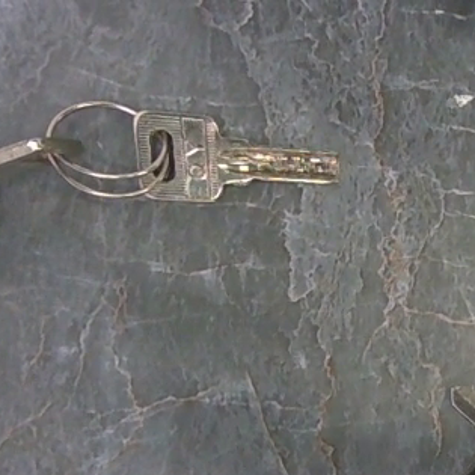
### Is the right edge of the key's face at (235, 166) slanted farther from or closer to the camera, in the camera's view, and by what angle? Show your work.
Normal (right, down, forward): x=-0.14, y=0.04, z=-0.99
Result: Closer by 8 degrees

